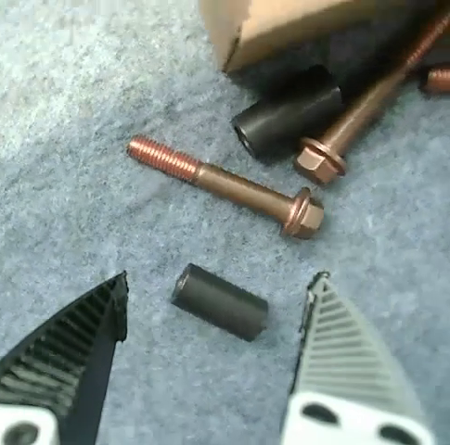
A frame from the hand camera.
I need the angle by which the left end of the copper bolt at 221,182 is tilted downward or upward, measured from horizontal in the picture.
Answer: up by 23 degrees
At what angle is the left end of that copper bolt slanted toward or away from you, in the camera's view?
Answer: toward by 2 degrees
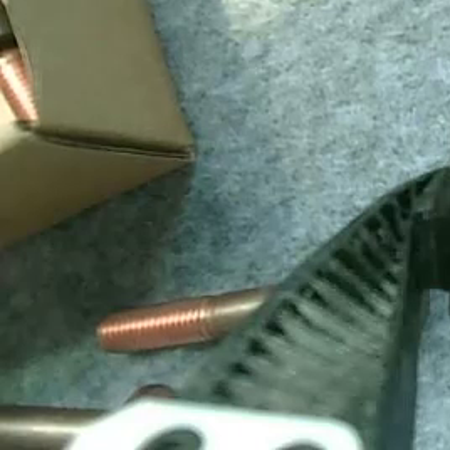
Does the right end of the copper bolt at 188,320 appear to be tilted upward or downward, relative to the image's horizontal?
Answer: up
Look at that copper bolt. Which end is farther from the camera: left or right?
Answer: left
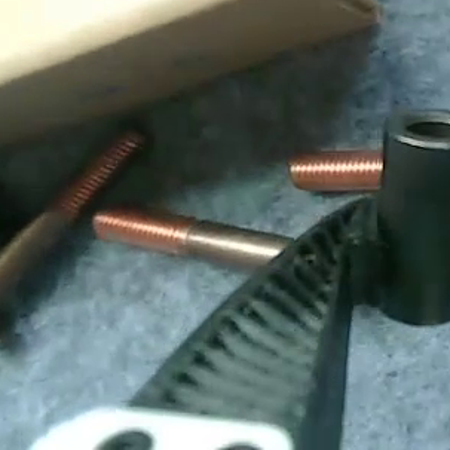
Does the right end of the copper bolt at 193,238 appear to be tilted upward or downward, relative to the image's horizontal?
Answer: down
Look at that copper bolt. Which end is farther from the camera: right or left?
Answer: left
